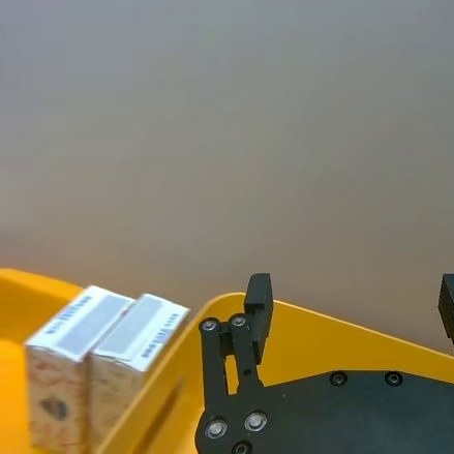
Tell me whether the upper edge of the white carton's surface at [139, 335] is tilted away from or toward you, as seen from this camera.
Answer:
Away
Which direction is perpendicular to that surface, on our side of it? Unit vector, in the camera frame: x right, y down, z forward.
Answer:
[0.16, -0.83, -0.54]
